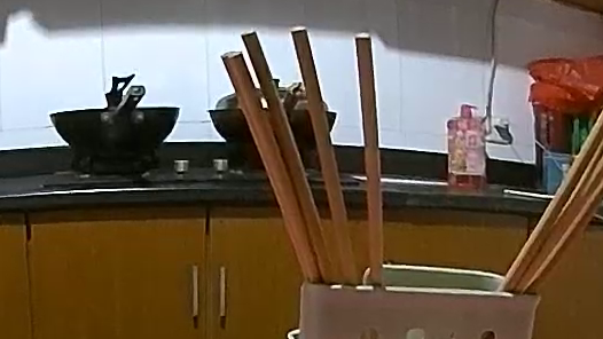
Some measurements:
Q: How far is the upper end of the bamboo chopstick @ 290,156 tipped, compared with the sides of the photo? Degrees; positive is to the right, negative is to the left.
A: -18
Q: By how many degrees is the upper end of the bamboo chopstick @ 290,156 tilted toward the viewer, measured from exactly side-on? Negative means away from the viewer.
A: 15
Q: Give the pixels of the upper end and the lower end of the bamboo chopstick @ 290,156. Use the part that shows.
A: 248,32 and 328,283
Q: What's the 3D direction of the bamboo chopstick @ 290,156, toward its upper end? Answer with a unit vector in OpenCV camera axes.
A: (-0.27, -0.92, -0.27)
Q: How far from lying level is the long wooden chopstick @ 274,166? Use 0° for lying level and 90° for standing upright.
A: 63°
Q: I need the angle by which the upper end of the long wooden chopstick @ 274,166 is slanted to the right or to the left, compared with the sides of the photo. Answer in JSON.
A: {"direction": "left", "degrees": 20}
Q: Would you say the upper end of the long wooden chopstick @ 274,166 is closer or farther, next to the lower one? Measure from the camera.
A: Closer
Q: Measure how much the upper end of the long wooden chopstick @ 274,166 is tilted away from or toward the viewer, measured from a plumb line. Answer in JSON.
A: {"direction": "toward", "degrees": 19}
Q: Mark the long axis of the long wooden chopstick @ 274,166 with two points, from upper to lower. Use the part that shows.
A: 230,51 and 314,283
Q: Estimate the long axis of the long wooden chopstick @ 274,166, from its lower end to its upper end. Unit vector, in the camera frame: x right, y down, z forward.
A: (-0.29, -0.90, -0.33)
